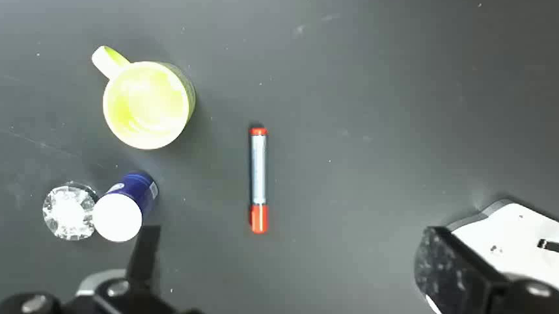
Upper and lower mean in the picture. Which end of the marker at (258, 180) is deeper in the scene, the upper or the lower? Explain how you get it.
Ends: upper (257, 127); lower (259, 233)
Axis, lower to upper (right, down, forward): x=-0.01, y=-0.98, z=-0.20
Result: The lower end.
